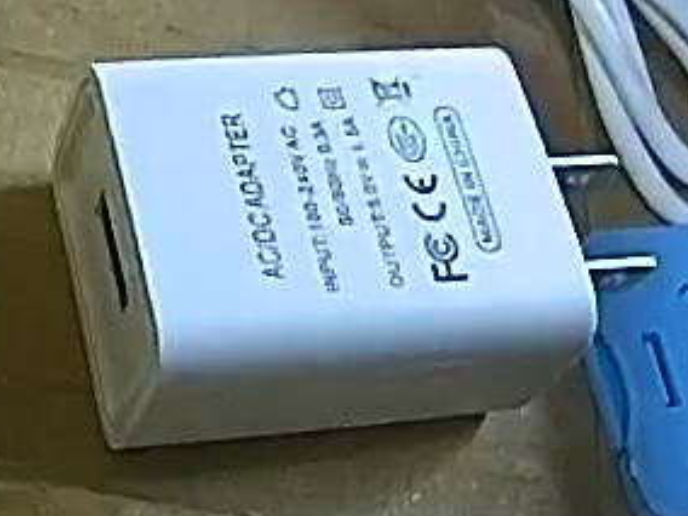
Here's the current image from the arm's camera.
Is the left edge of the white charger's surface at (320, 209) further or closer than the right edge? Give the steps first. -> Normal (right, down, forward): x=0.35, y=-0.45, z=-0.82
Result: Closer
